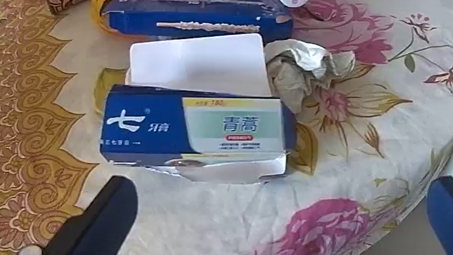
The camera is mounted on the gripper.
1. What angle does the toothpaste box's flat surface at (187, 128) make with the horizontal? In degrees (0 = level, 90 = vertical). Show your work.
Normal (right, down, forward): x=0.14, y=-0.20, z=-0.97
Up: x=-0.07, y=-0.54, z=-0.84
Result: 24°.
